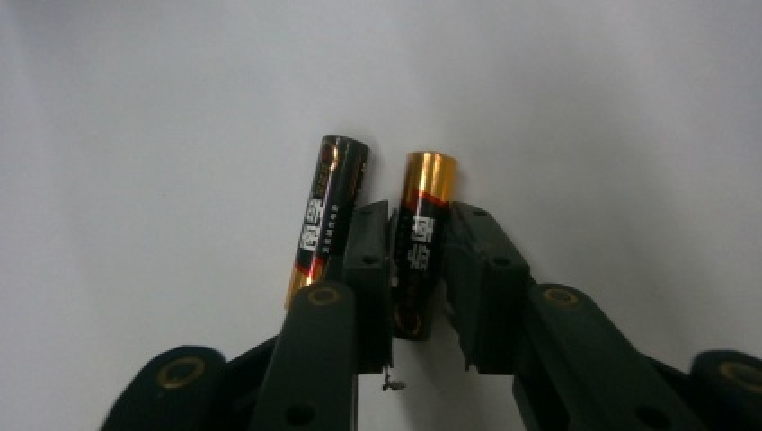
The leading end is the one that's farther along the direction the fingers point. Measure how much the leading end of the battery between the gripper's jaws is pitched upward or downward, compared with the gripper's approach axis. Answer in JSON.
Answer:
{"direction": "up", "degrees": 72}
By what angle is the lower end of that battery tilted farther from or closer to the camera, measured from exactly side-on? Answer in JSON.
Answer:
{"direction": "farther", "degrees": 4}
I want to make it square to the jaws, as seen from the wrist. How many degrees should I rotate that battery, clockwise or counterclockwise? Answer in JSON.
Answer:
{"turn": "CCW", "degrees": 7}
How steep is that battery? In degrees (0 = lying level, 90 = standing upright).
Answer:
4 degrees.
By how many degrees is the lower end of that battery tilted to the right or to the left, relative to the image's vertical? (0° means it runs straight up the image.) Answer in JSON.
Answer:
{"direction": "left", "degrees": 7}
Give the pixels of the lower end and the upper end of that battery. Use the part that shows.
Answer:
(407, 339) and (431, 151)
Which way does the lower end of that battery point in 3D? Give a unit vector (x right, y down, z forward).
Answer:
[-0.12, 0.99, 0.00]
